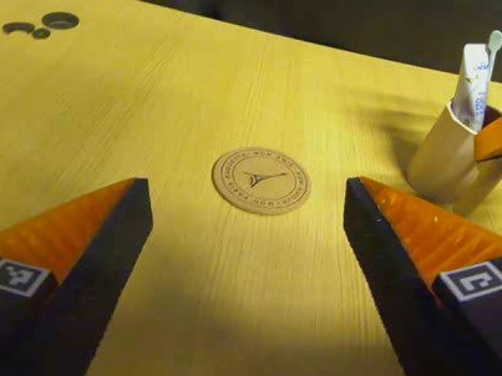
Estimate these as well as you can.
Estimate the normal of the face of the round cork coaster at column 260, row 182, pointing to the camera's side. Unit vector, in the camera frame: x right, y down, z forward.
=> (0.22, -0.59, -0.77)
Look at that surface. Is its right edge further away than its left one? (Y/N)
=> Y
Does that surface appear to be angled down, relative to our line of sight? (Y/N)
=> N
